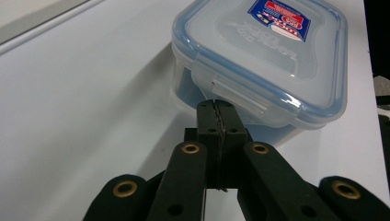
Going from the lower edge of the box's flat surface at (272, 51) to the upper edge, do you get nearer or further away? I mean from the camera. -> further away
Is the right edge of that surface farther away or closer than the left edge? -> farther away
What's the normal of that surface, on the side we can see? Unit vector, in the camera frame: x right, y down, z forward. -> (0.22, -0.49, -0.84)
